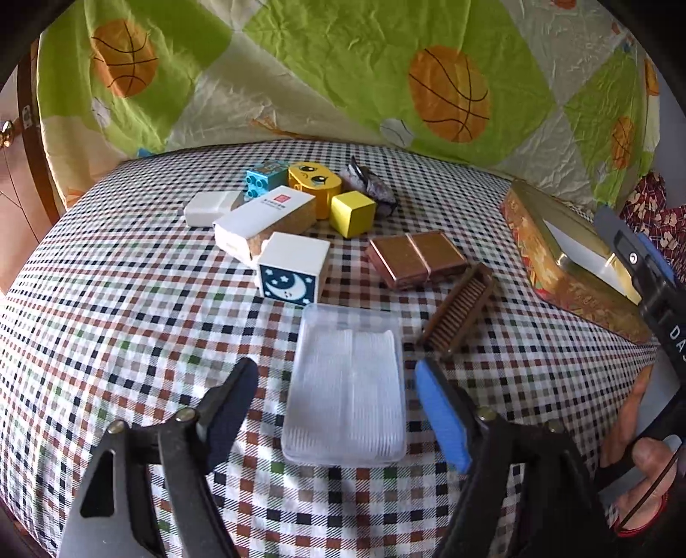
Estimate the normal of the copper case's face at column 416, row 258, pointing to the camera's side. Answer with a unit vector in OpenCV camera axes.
(0.13, -0.59, -0.79)

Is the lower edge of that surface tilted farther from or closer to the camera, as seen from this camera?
closer to the camera

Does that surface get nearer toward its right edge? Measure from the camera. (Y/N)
N

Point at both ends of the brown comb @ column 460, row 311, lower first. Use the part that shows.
column 431, row 354 and column 486, row 266

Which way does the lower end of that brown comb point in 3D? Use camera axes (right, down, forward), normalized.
(-0.66, 0.50, -0.56)

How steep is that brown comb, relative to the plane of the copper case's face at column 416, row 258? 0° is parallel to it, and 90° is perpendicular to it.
4°

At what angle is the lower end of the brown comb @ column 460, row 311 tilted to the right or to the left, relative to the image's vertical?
32° to the left

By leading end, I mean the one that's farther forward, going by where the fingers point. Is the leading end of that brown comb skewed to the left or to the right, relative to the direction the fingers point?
to the right

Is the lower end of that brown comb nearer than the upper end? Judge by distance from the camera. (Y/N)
Y

